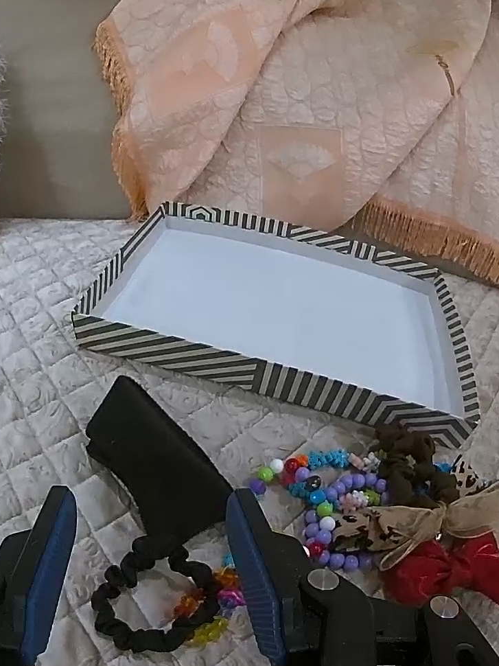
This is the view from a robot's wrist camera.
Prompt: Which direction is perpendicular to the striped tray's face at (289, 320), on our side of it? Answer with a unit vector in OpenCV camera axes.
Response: [0.15, -0.75, -0.65]

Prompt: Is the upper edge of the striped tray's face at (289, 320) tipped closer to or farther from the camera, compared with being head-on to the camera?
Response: Farther from the camera

